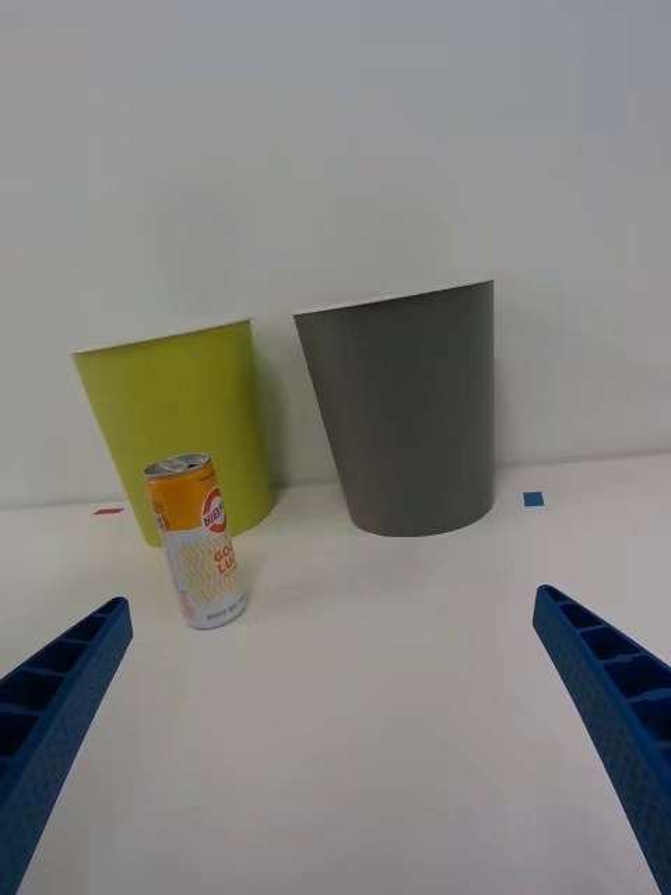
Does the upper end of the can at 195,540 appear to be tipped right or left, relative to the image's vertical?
left
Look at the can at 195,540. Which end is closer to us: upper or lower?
upper
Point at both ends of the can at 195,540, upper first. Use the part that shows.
175,456 and 217,626
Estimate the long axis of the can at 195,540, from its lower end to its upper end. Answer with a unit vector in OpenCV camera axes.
x=-0.16, y=-0.96, z=-0.24
